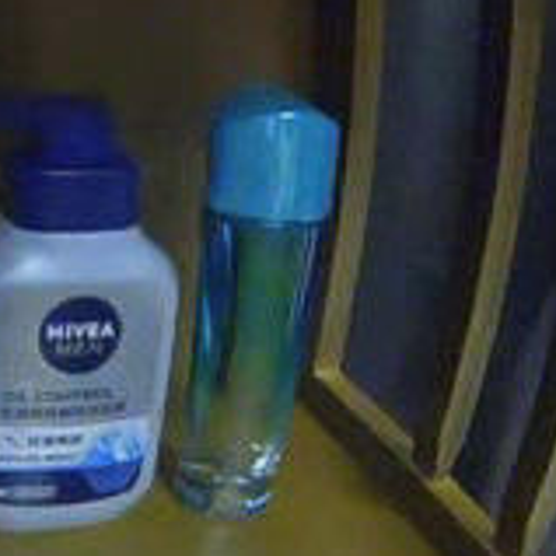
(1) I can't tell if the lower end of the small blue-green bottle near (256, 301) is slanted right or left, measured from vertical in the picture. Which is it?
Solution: left
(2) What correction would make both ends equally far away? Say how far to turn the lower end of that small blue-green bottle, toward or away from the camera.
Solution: turn it toward the camera by 25 degrees
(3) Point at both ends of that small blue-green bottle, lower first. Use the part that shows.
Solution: (212, 515) and (280, 86)
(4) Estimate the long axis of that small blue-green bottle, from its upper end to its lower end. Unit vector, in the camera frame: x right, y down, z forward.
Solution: x=-0.16, y=0.91, z=0.39
